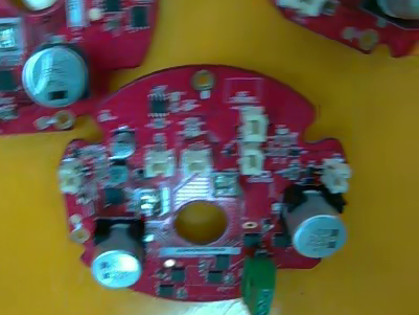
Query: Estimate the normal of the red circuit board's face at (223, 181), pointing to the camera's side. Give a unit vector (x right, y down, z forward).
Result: [0.09, 0.43, -0.90]
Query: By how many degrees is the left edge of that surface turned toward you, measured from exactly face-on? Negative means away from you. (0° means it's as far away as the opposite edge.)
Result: 8
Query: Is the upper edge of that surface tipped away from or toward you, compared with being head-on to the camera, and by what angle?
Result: toward by 29°
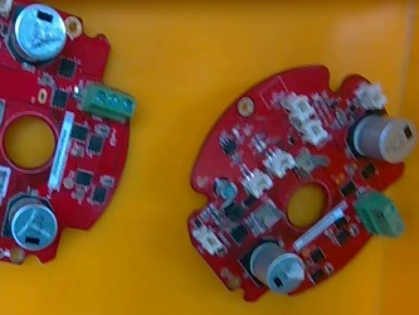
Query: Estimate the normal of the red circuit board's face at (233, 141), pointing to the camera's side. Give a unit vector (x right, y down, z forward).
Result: [0.42, 0.17, -0.89]
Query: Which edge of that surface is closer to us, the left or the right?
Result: left
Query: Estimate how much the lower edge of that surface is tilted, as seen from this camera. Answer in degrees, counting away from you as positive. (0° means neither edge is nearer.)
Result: 9
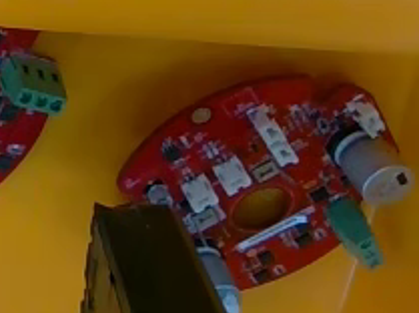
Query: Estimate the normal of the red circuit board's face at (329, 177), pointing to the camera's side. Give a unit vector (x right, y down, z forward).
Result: [0.37, 0.69, -0.62]
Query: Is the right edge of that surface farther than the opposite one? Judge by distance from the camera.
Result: yep
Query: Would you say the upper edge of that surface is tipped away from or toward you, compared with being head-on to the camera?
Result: toward
